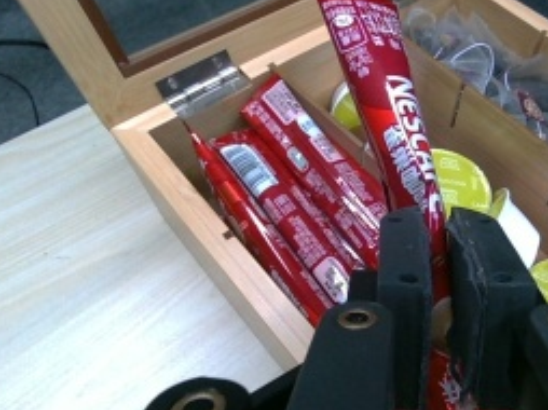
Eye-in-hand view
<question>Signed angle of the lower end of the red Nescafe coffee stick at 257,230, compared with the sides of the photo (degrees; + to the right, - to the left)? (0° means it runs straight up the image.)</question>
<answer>36</answer>
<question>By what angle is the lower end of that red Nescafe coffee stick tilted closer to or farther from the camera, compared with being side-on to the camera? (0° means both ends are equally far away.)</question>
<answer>29 degrees closer.</answer>
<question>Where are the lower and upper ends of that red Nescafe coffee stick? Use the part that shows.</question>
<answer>322,319 and 188,134</answer>
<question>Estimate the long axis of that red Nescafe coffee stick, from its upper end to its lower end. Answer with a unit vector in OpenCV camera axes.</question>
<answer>[0.52, 0.71, -0.48]</answer>
